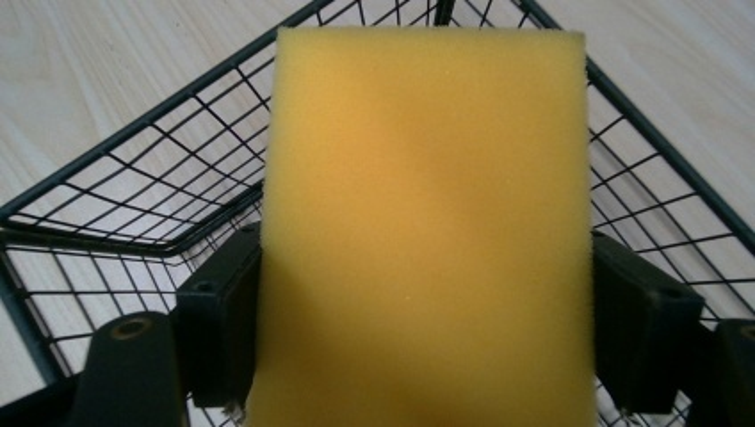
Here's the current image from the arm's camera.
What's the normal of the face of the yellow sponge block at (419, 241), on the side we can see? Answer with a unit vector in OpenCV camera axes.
[-0.02, -0.05, -1.00]

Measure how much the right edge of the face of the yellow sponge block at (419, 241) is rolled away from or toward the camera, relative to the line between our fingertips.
2 deg toward the camera

